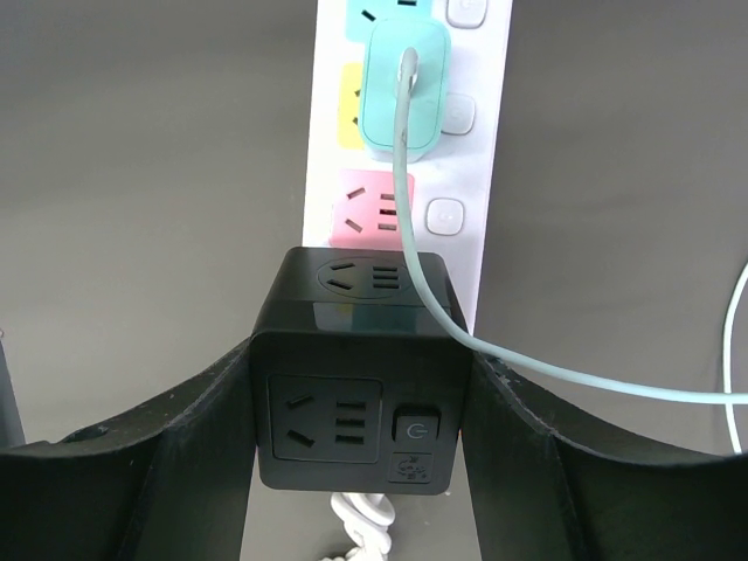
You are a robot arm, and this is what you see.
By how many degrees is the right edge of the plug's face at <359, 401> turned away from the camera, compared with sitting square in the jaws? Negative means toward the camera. 0
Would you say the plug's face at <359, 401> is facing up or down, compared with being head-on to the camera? down
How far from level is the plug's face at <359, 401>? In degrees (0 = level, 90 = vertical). 12°
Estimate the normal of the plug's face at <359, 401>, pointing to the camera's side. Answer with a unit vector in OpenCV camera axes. x=0.01, y=0.36, z=-0.93
